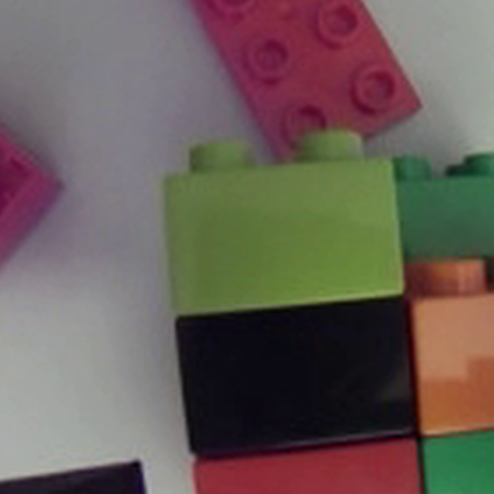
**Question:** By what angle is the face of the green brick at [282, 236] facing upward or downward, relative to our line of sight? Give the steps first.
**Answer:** Normal (right, down, forward): (-0.02, -0.05, -1.00)
Result: 4° up

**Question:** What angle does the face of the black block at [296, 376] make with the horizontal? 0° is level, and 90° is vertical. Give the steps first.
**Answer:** Normal (right, down, forward): (-0.02, -0.07, -1.00)
Up: (-0.02, -0.04, -1.00)
Result: 2°

